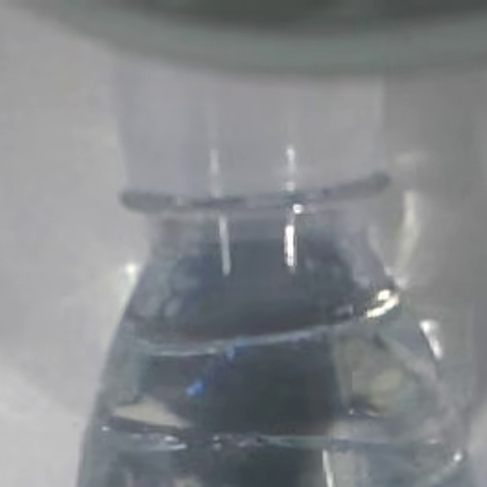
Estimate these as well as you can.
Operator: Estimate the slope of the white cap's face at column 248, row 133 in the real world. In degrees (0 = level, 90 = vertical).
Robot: 1 deg
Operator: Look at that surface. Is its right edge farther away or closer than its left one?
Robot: Closer
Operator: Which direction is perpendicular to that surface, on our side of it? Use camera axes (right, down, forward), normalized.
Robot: x=-0.19, y=0.24, z=-0.95
